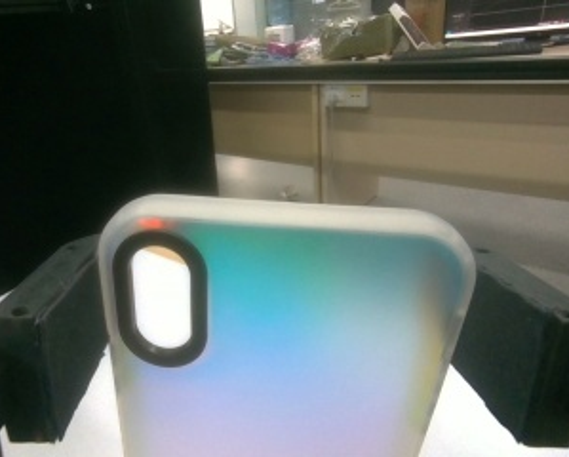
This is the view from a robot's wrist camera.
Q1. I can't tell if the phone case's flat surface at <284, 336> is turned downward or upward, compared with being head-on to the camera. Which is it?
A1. downward

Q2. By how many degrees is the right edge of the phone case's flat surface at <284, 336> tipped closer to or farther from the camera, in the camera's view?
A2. 3° farther from the camera

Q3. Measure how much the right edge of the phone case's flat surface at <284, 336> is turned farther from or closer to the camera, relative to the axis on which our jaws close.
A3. 4° closer to the camera

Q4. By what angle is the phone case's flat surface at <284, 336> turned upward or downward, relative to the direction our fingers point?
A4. 4° downward

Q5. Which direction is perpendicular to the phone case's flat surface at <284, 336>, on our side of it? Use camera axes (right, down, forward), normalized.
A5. (0.05, 0.37, -0.93)

